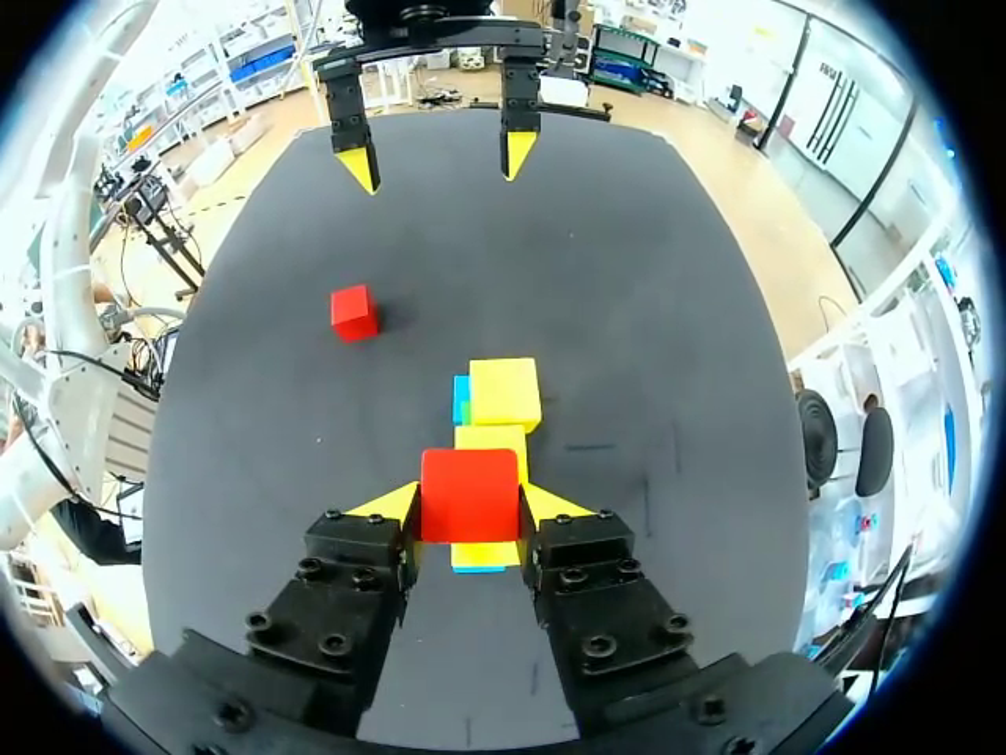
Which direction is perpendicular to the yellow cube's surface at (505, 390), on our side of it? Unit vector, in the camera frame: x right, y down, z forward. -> (0.07, -0.37, -0.93)
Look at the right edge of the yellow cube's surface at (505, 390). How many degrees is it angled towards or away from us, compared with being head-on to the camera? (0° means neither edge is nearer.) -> 5 degrees away
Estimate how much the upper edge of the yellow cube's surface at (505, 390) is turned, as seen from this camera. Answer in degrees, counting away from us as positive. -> 20
